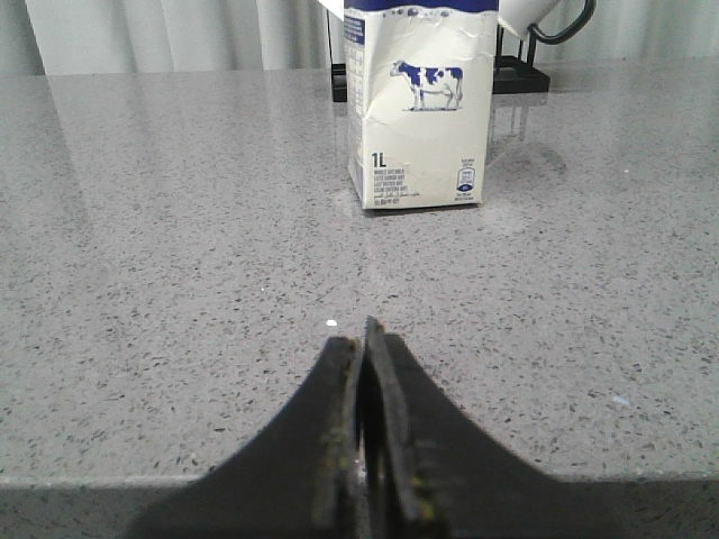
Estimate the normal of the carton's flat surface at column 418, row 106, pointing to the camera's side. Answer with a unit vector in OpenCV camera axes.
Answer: x=0.08, y=0.48, z=-0.87
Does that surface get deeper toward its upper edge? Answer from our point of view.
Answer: No.
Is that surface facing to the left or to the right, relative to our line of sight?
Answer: Right.
